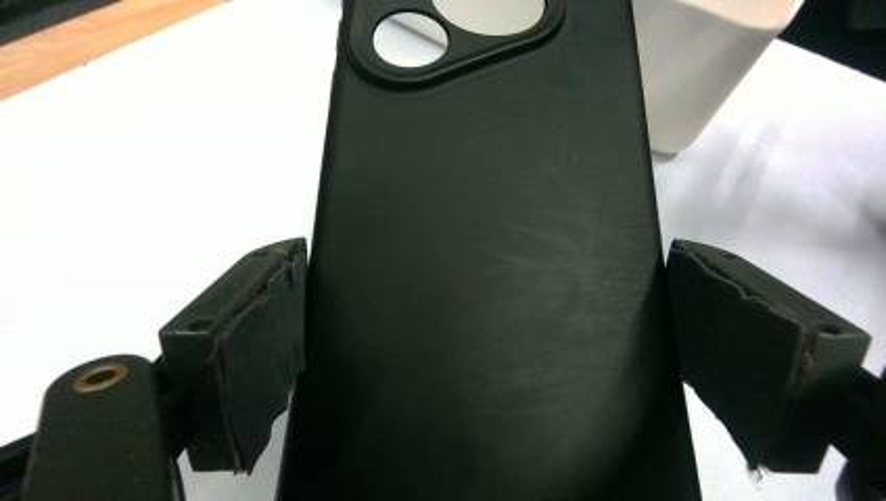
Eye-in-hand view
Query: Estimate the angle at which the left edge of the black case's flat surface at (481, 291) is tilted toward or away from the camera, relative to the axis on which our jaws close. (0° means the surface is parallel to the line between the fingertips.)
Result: away by 2°
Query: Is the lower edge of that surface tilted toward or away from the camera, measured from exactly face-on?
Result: toward
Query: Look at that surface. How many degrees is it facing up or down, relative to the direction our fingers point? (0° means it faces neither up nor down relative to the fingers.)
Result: up by 35°
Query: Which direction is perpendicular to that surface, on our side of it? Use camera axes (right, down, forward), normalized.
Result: [-0.03, -0.30, -0.95]
